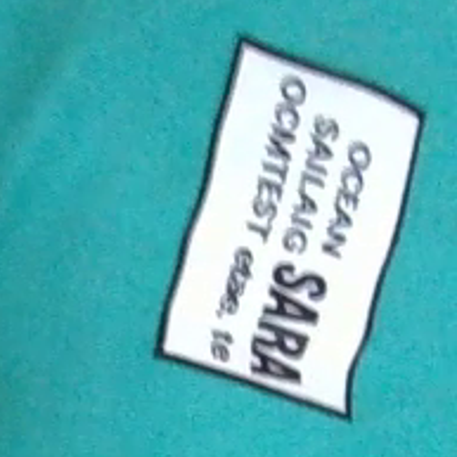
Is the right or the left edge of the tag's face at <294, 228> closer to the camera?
left

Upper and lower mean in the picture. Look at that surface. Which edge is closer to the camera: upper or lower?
lower

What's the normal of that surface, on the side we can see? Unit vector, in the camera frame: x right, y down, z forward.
(0.63, -0.17, -0.75)

